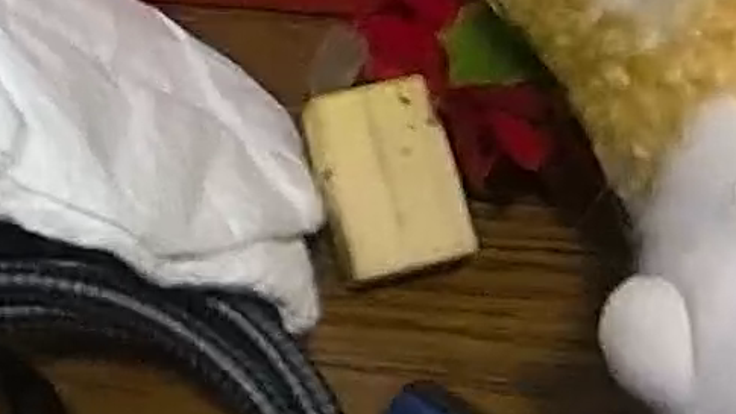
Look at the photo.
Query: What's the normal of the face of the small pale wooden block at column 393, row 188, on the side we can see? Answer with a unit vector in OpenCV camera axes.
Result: x=0.13, y=-0.32, z=-0.94
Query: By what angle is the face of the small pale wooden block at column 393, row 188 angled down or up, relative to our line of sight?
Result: Up by 20 deg.
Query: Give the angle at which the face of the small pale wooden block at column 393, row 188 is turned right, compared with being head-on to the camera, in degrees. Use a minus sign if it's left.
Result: 9
